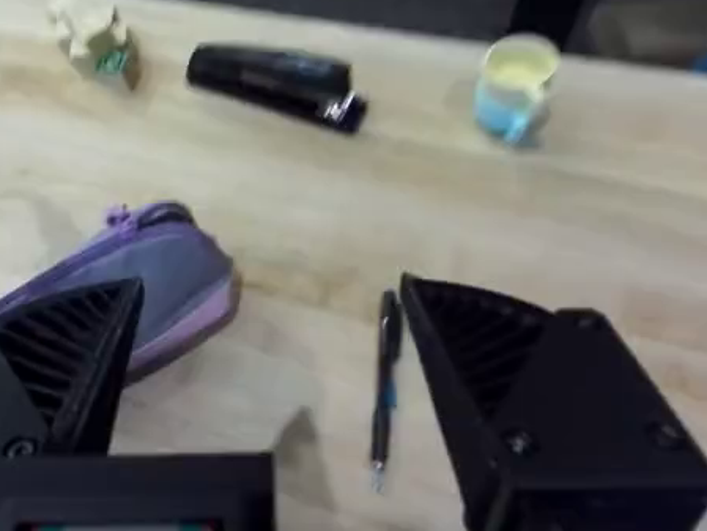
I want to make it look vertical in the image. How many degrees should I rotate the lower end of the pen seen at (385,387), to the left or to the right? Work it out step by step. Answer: Ends: lower (375,491); upper (393,290)
Result: Turn it to the right by 5°
